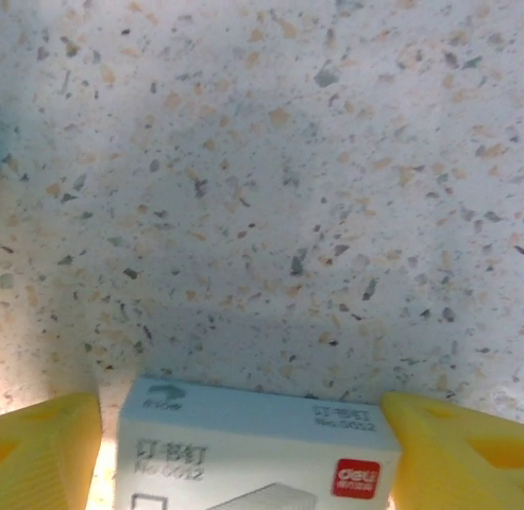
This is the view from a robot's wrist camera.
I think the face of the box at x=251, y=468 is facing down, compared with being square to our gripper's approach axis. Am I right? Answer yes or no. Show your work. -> Normal (right, down, forward): x=0.05, y=0.20, z=-0.98
Fingers: x=-0.06, y=-0.43, z=0.90
Result: No.
